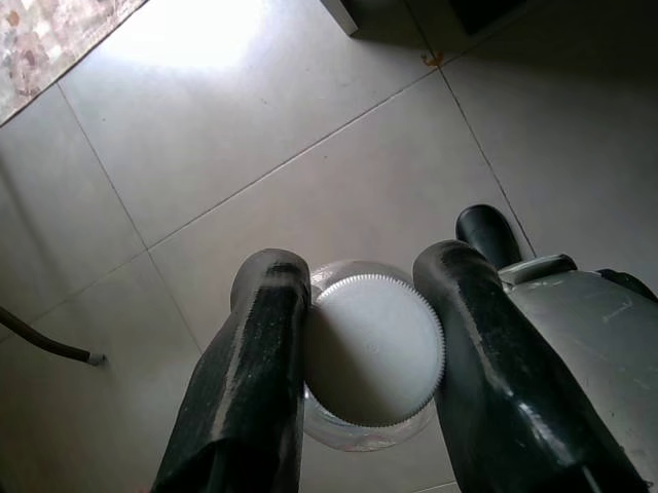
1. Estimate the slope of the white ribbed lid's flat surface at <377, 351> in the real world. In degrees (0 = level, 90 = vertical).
23 degrees
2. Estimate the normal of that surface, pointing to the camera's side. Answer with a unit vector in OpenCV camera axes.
x=-0.13, y=-0.18, z=-0.98
